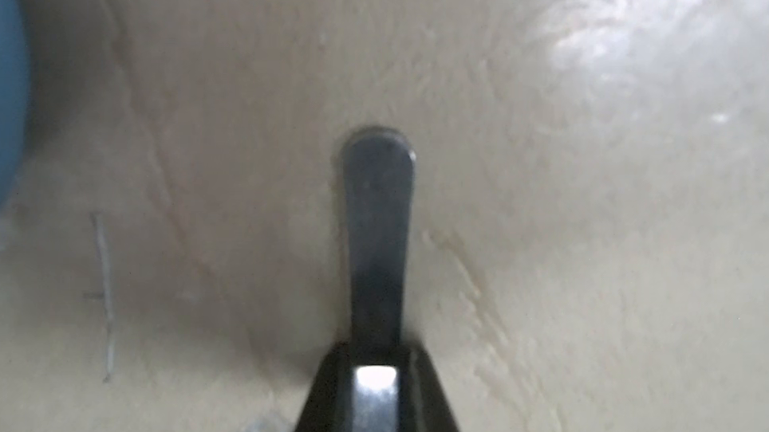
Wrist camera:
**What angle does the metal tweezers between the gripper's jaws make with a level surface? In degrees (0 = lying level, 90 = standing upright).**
2°

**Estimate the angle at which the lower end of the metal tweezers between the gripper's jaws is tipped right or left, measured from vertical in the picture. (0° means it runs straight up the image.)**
Right by 1°

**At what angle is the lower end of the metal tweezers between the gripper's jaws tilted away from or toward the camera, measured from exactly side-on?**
Away from the camera by 45°

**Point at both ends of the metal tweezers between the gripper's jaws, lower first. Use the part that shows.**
(x=379, y=349) and (x=374, y=126)

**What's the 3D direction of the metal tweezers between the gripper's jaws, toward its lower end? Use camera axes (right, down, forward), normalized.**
x=0.01, y=0.74, z=0.67

